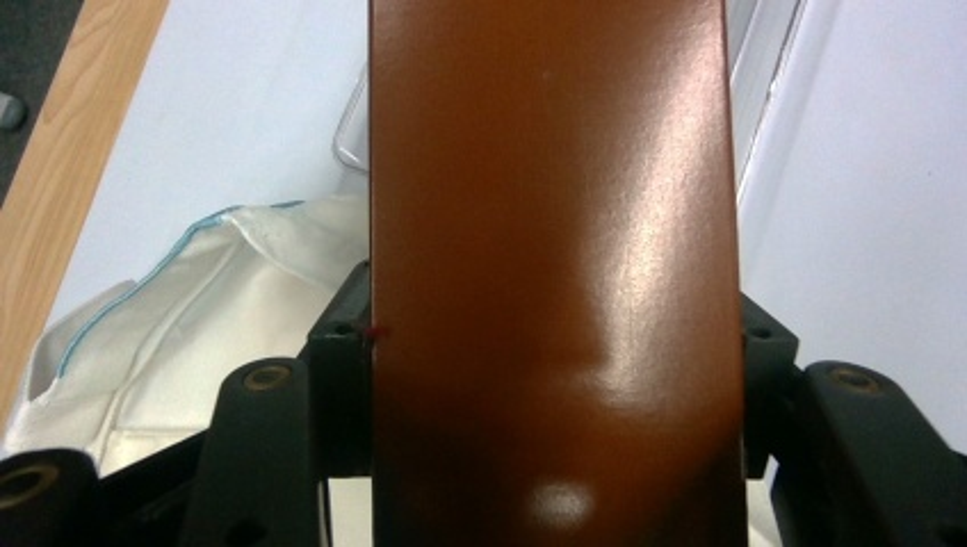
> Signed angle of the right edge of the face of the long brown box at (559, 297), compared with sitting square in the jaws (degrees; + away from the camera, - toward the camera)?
-2
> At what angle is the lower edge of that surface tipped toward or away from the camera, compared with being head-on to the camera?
0 degrees.
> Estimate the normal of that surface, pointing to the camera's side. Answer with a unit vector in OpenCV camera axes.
(-0.03, -0.05, -1.00)
